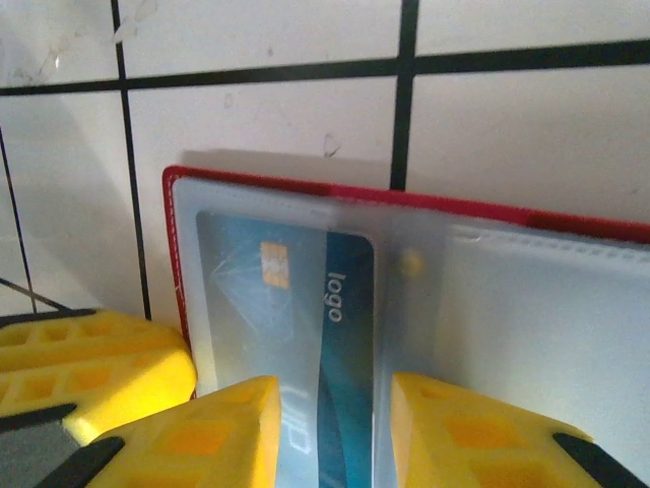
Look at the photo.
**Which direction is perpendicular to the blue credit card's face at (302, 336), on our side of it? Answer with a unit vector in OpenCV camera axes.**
x=-0.51, y=0.25, z=-0.82

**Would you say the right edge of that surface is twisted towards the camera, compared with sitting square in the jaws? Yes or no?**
Yes

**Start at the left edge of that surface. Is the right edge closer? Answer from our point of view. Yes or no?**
Yes

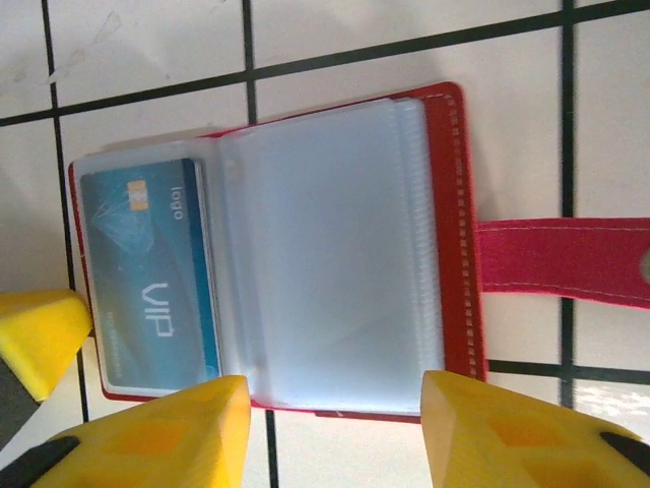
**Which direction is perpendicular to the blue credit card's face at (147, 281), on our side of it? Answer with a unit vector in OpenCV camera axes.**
x=-0.31, y=0.10, z=-0.95

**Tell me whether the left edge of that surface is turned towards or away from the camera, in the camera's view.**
Away

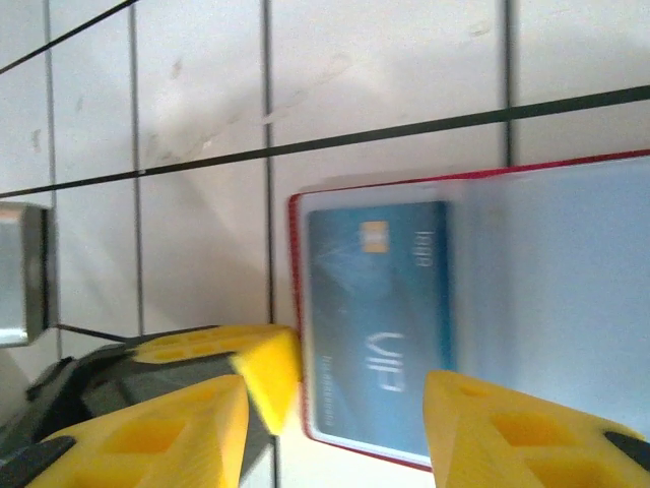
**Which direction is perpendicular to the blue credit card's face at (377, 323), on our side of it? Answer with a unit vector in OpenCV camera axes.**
x=-0.50, y=0.04, z=-0.87

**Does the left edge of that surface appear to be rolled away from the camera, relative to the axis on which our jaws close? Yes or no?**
Yes

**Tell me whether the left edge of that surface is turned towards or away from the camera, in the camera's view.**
Away

